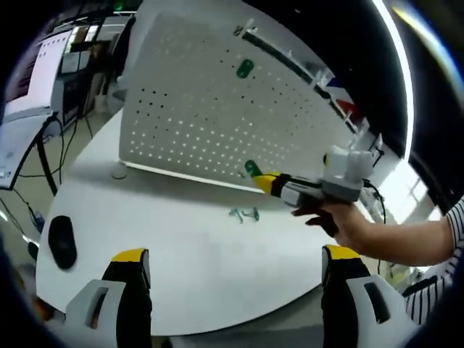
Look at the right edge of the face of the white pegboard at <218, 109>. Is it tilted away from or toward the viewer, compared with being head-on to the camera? Away from the viewer.
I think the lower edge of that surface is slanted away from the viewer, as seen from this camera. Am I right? Yes.
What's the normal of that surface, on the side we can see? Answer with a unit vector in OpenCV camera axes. x=0.22, y=0.66, z=-0.72
